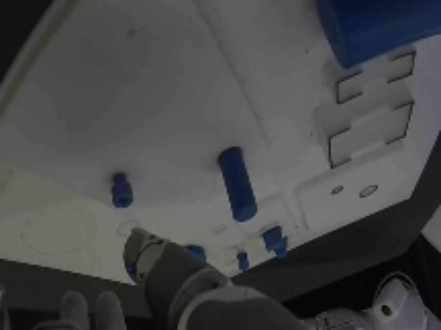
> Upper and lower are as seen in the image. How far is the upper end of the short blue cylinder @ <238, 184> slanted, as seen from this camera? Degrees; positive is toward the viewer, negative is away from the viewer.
-24
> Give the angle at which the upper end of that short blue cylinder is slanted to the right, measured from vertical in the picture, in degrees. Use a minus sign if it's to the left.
-16
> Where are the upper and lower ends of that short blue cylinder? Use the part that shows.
<227, 149> and <247, 220>
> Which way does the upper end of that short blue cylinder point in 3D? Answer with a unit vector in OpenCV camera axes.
(-0.28, -0.84, 0.46)
